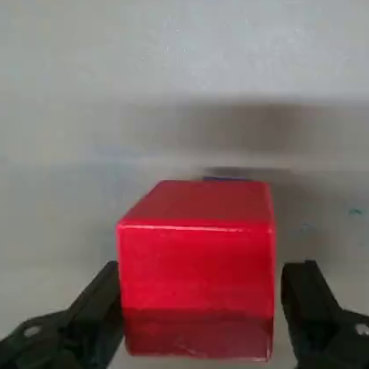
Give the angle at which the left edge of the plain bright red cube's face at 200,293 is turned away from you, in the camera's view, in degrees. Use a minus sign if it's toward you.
6

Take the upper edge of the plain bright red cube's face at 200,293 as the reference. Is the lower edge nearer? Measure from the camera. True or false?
False.

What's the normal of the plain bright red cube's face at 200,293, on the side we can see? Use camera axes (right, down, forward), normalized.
x=-0.14, y=0.20, z=-0.97

